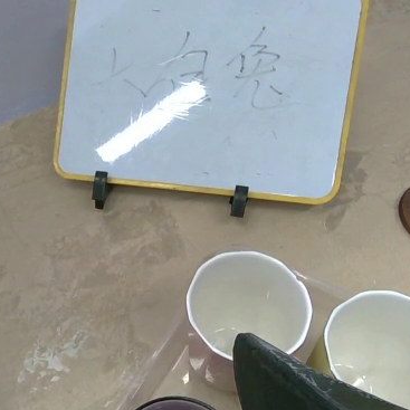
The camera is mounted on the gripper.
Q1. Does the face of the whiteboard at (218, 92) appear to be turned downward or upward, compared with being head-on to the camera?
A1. up

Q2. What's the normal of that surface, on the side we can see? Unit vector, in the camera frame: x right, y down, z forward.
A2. x=-0.03, y=-0.09, z=-1.00

